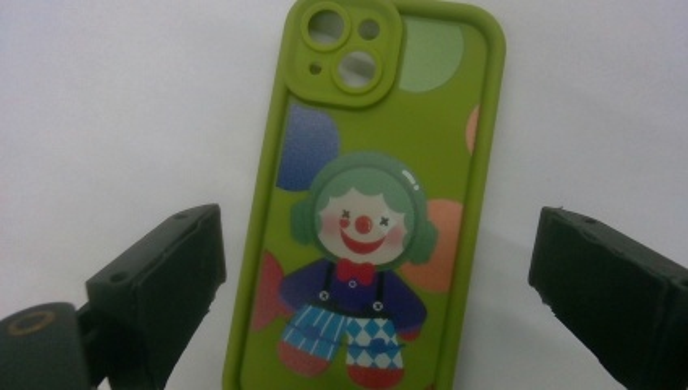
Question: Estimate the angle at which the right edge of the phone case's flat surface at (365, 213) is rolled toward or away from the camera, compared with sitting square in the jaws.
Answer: toward by 5 deg

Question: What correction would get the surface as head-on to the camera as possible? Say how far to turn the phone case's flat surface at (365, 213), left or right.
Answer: turn it right by 1 deg

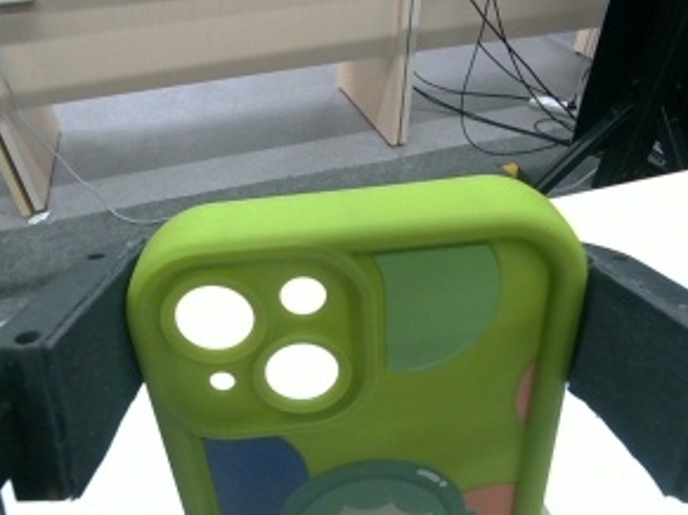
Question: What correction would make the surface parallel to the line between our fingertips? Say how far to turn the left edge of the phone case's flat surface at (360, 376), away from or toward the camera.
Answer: turn it away from the camera by 3 deg

